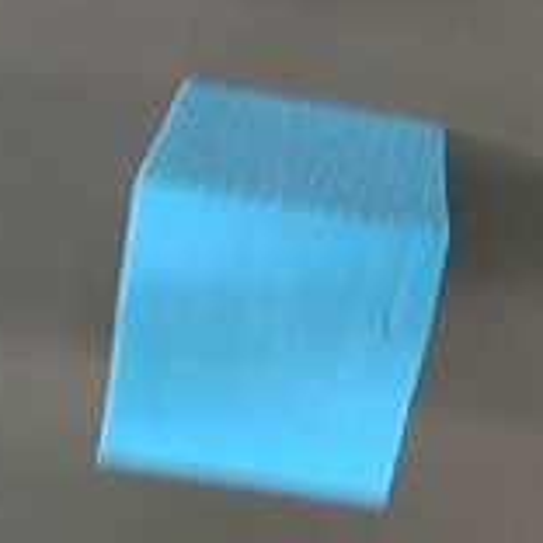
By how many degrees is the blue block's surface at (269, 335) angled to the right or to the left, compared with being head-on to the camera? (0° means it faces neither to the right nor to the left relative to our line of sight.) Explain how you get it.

Normal (right, down, forward): (-0.08, 0.45, -0.89)
Result: 5° left

